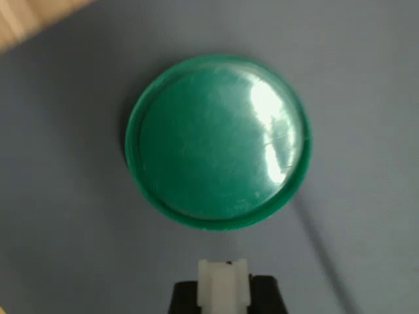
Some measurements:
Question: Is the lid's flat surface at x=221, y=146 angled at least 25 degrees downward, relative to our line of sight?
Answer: No

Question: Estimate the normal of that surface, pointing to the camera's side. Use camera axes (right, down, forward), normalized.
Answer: (-0.01, 0.31, -0.95)

